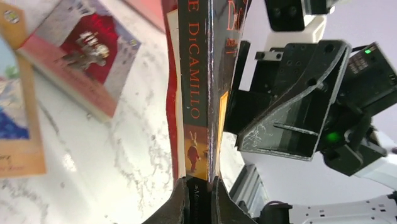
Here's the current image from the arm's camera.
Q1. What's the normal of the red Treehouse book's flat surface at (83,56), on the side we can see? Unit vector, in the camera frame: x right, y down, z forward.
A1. (0.82, -0.39, -0.42)

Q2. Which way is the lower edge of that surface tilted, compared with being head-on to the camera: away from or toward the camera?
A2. Toward

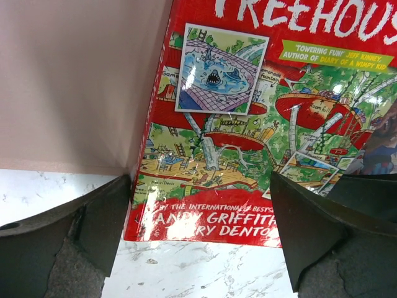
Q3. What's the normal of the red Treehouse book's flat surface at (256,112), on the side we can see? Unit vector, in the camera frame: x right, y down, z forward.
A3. (0.17, 0.52, -0.84)

